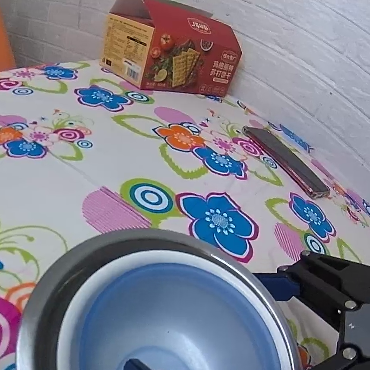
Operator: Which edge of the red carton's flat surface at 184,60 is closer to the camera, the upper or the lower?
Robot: the upper edge
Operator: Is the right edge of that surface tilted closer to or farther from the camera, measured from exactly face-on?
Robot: farther from the camera
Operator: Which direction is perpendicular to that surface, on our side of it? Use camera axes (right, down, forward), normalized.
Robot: [0.62, 0.61, -0.50]
